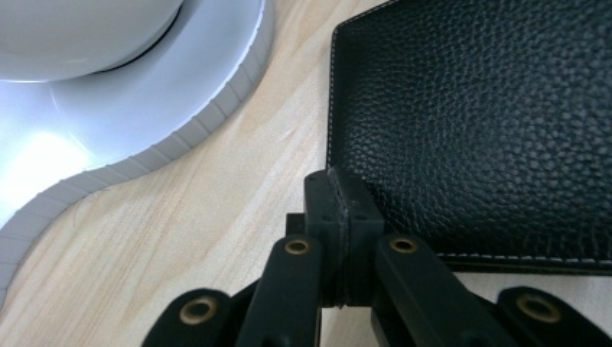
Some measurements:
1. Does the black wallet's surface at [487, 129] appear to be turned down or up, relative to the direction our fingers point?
Up.
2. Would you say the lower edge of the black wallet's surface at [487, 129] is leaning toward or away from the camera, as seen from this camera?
Toward the camera.
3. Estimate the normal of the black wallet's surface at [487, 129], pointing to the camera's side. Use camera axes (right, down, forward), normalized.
[-0.53, -0.24, -0.81]
